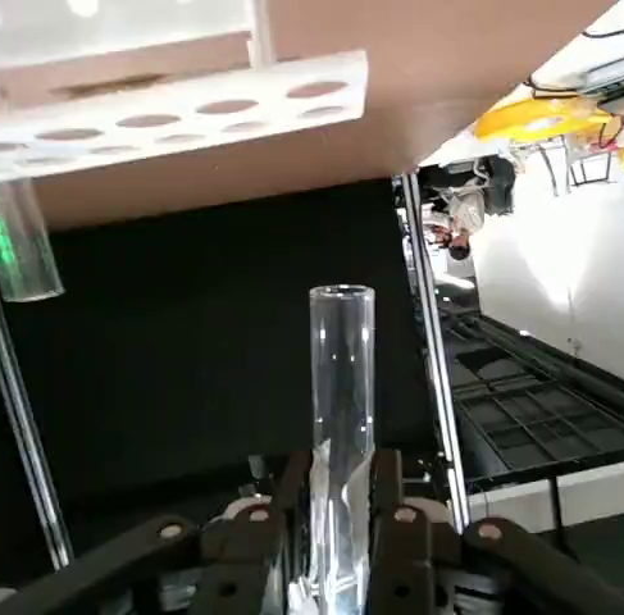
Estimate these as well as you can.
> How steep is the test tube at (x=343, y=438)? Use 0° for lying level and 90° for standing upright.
78 degrees.
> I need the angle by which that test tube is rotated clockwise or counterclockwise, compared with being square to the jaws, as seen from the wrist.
1 degree clockwise.
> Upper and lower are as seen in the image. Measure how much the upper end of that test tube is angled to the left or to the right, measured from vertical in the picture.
1 degree to the right.
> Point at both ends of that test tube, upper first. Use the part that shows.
(x=346, y=285) and (x=341, y=614)
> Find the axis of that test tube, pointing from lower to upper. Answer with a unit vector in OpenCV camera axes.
(0.01, -1.00, -0.07)
